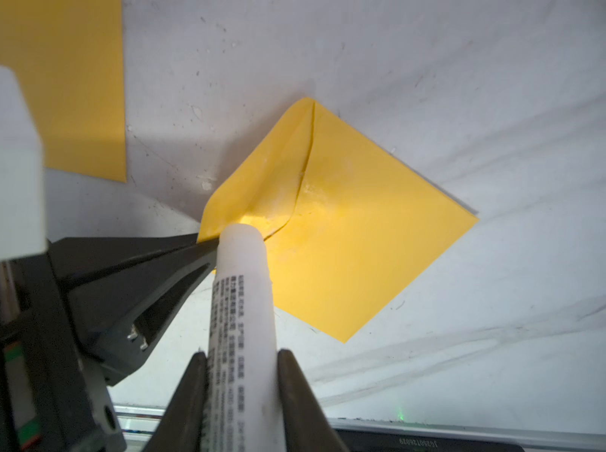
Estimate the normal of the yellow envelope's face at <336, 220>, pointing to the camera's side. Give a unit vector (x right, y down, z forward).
[0.17, 0.49, -0.86]
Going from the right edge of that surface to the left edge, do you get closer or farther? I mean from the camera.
Closer.
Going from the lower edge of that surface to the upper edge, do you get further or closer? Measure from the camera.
Closer.
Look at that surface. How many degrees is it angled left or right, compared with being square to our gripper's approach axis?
Left by 2 deg.
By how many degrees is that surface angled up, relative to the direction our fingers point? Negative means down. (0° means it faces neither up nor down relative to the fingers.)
-2
